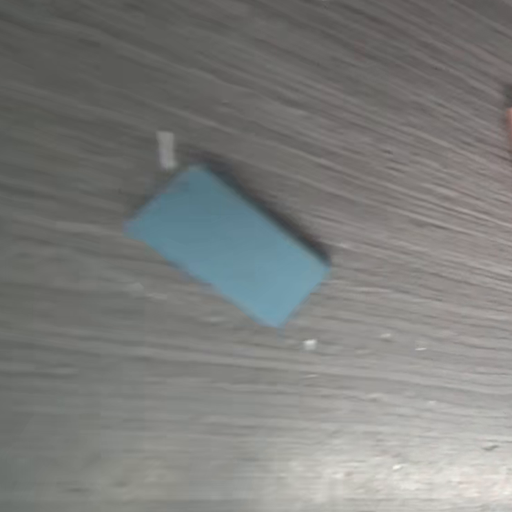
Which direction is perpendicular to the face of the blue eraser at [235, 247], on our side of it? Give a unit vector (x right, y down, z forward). x=-0.13, y=0.13, z=-0.98
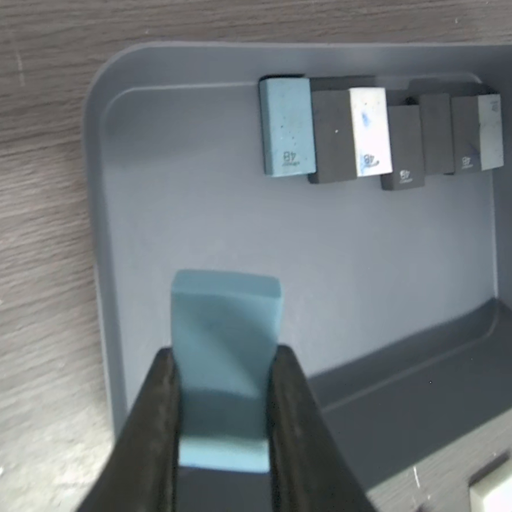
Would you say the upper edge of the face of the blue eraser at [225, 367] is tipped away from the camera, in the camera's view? No
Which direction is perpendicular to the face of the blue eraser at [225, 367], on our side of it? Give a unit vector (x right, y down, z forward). x=0.07, y=0.46, z=-0.89
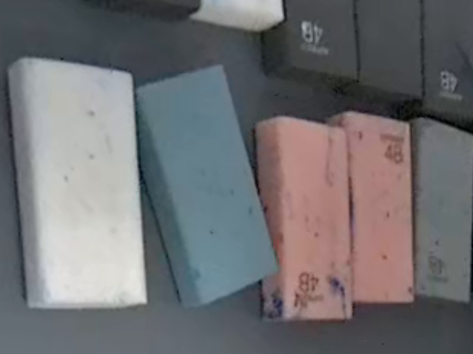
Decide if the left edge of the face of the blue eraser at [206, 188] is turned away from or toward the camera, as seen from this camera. Toward the camera
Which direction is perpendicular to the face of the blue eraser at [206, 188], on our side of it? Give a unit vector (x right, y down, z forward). x=0.62, y=-0.18, z=-0.76
